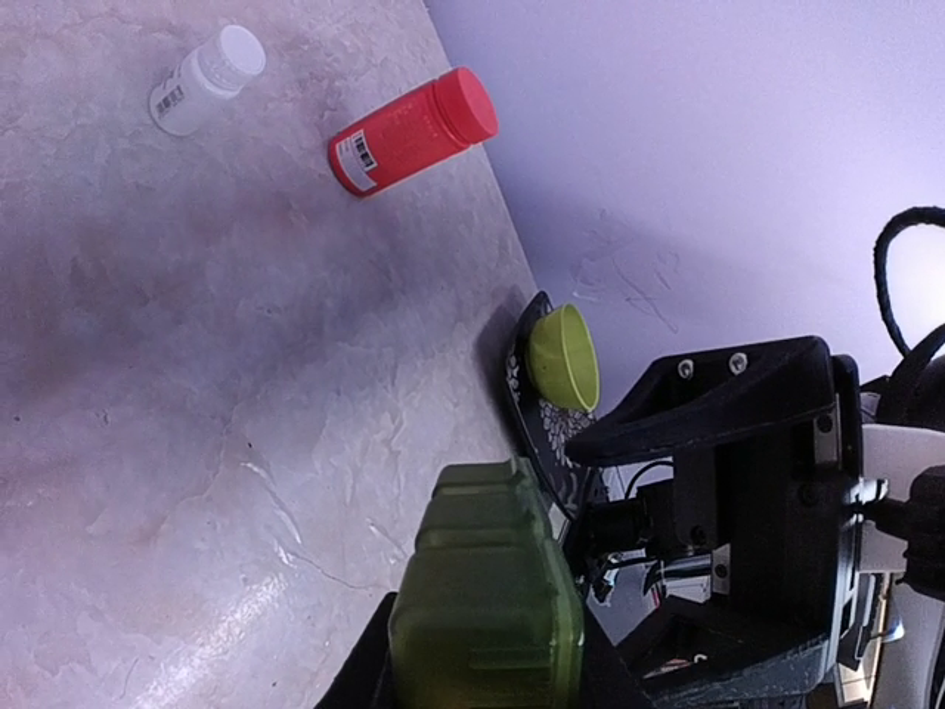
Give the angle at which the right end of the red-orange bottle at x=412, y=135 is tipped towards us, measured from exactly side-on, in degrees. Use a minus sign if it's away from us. 24
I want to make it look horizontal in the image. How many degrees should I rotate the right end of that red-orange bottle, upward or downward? Turn it 29° down.
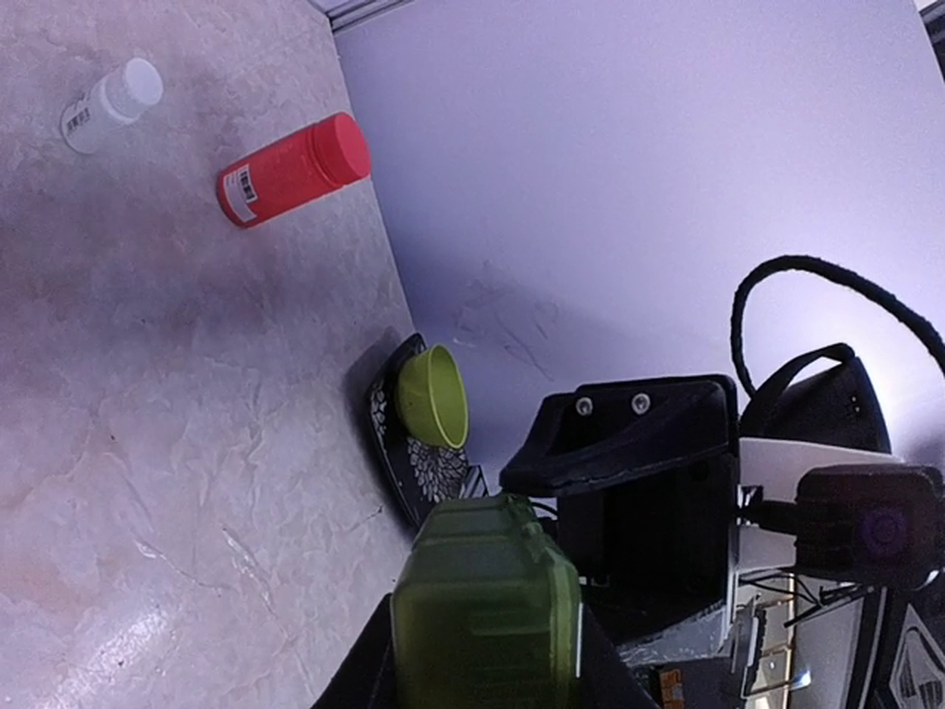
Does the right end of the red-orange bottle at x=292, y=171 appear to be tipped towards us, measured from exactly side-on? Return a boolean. True
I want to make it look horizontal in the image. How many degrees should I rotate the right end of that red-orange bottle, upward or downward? Turn it 24° down.
